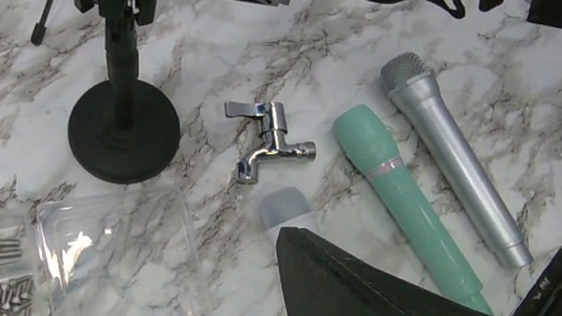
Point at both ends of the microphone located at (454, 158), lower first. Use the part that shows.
(517, 267) and (395, 58)
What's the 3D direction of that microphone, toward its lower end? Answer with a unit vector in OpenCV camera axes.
x=0.45, y=0.89, z=-0.12
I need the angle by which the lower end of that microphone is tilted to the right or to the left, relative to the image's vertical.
30 deg to the right
